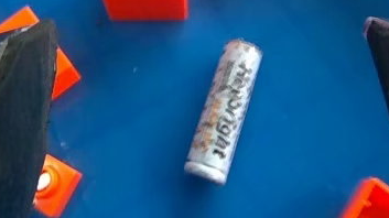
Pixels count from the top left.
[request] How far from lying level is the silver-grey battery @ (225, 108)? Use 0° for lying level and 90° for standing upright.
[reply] 3 degrees.
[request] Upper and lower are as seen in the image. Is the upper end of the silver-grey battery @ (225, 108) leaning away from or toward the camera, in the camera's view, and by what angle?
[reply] Away by 12 degrees.
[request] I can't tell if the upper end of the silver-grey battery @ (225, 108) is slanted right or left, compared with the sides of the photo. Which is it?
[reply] Right.
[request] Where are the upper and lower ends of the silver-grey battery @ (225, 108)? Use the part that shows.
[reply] (246, 41) and (203, 178)
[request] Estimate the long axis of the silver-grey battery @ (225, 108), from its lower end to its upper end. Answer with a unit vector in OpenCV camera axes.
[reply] x=0.33, y=-0.93, z=0.18
